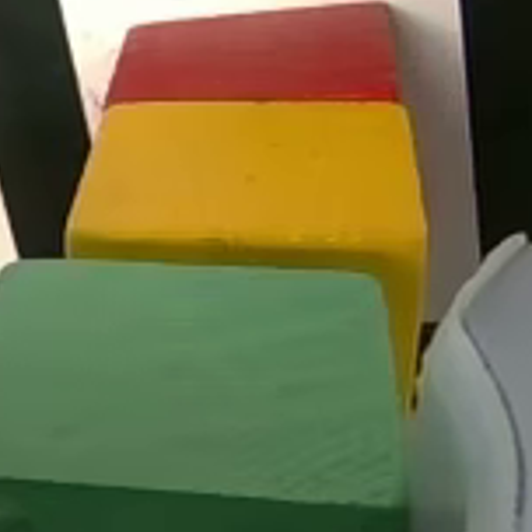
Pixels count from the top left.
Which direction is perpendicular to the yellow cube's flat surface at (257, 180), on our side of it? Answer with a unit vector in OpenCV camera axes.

[0.00, -0.84, -0.54]

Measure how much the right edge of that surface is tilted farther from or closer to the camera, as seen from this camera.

closer to the camera by 1°

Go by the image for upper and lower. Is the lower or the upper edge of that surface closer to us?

the lower edge

